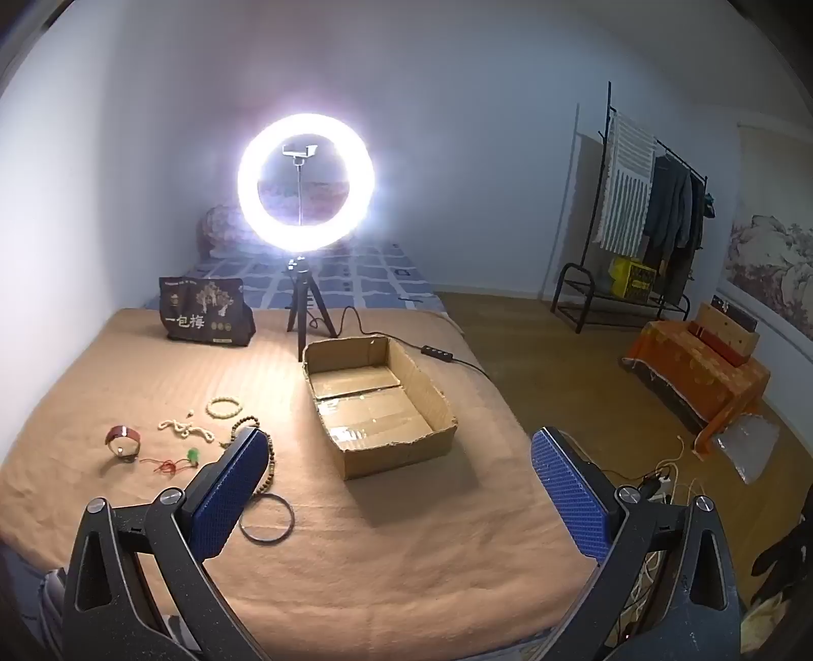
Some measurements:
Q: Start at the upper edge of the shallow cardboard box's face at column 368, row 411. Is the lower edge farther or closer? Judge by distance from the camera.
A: Closer
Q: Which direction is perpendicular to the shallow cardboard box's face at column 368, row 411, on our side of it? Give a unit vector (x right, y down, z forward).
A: x=0.11, y=-0.89, z=-0.45
